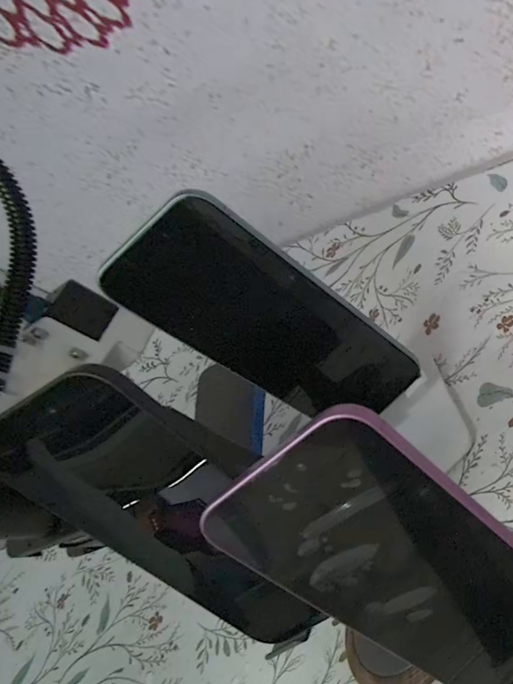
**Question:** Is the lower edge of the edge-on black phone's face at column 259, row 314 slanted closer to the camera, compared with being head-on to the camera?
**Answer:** no

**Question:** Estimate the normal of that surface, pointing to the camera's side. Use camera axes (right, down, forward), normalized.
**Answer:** x=-0.05, y=0.48, z=-0.88

